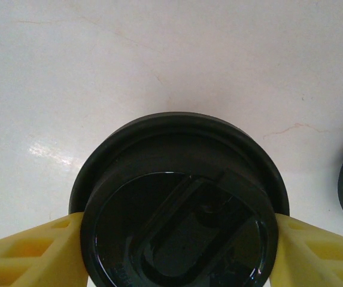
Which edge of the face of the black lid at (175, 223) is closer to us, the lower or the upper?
Upper.
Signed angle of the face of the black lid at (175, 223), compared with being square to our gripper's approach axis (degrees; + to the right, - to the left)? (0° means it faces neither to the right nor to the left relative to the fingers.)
-1
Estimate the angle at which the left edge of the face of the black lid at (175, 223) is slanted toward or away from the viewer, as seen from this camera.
2° away.
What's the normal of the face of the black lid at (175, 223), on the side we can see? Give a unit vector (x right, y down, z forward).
[-0.05, 0.18, -0.98]
